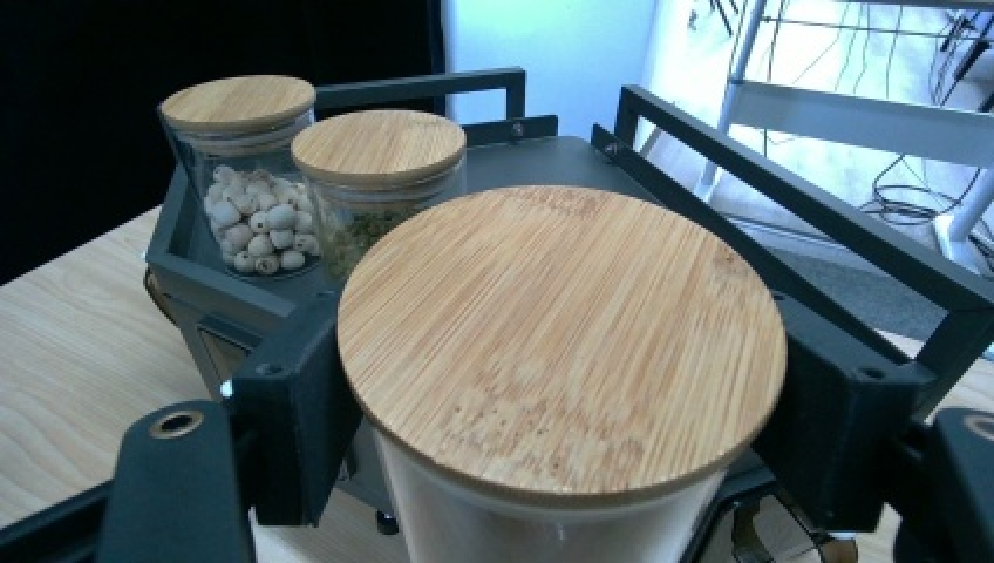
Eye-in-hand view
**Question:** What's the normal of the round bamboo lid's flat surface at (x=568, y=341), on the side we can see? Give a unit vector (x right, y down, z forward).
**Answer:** x=0.00, y=-0.73, z=-0.68

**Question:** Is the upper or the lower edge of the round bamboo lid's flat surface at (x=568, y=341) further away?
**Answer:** upper

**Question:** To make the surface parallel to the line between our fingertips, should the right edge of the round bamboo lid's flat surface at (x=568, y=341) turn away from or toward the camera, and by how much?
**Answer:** turn it away from the camera by 1 deg

